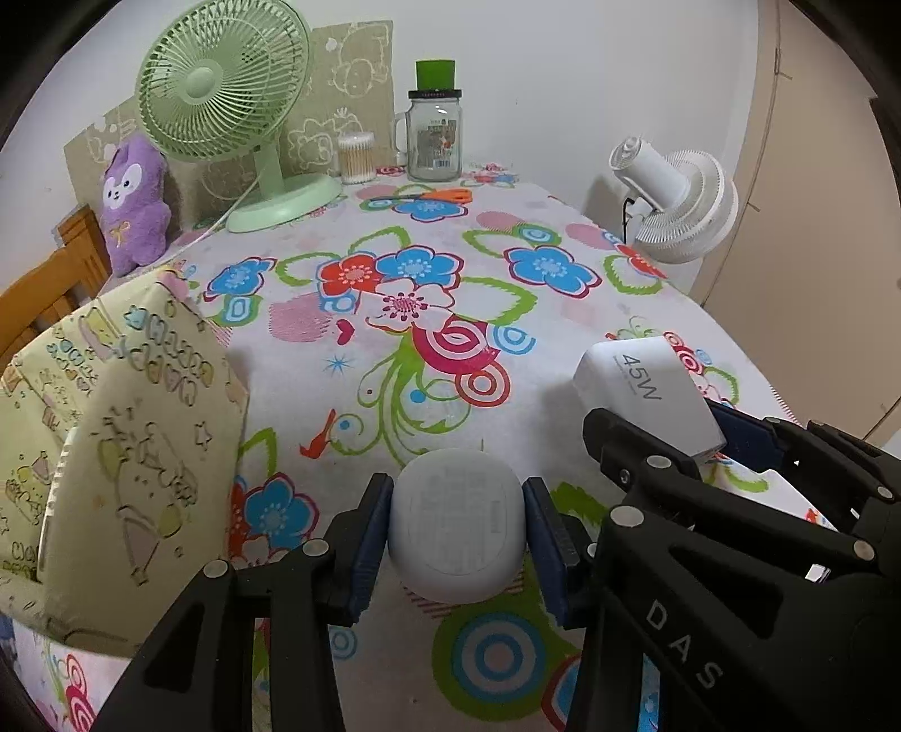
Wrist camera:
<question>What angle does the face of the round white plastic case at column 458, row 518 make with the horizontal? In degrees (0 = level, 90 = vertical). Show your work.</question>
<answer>Normal (right, down, forward): x=-0.01, y=-0.65, z=-0.76
Up: x=0.00, y=-0.68, z=-0.73
Result: 2°.</answer>
